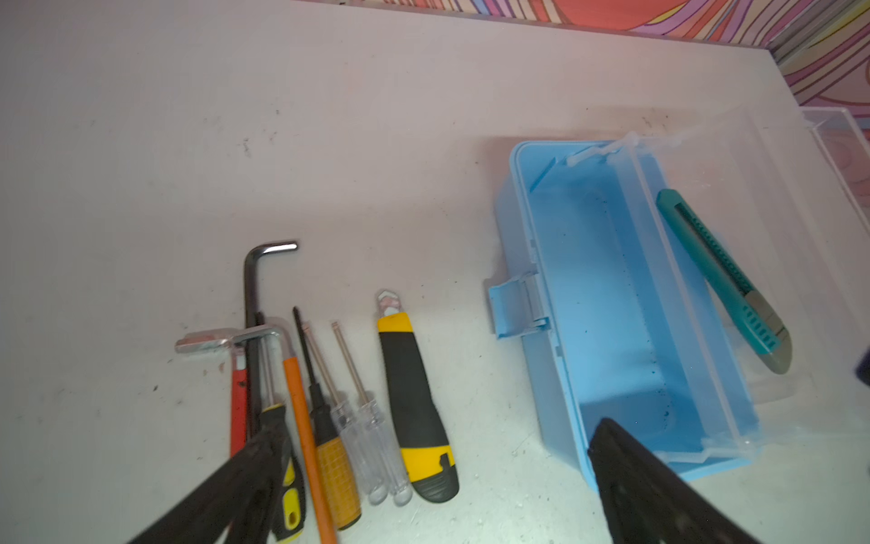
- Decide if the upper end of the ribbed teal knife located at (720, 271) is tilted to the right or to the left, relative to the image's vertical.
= Left.
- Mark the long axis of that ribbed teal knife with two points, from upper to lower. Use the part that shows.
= (662, 189) and (792, 372)
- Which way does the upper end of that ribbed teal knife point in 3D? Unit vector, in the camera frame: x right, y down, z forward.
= [-0.46, -0.86, 0.21]
